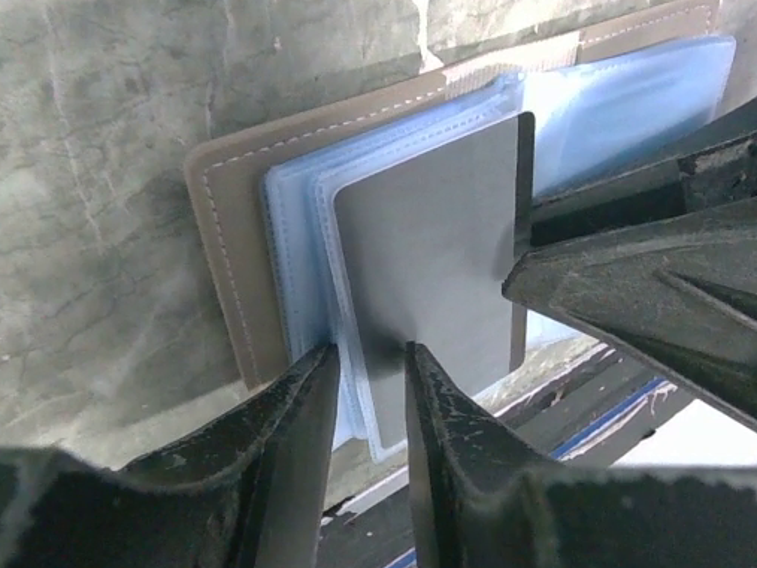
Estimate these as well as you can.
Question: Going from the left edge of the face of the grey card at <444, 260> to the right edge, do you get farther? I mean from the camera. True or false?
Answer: True.

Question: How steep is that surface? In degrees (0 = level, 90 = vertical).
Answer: 5°.

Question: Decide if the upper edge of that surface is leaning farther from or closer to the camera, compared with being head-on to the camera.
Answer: Closer.

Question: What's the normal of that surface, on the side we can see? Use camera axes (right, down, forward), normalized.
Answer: x=0.50, y=0.45, z=-0.74

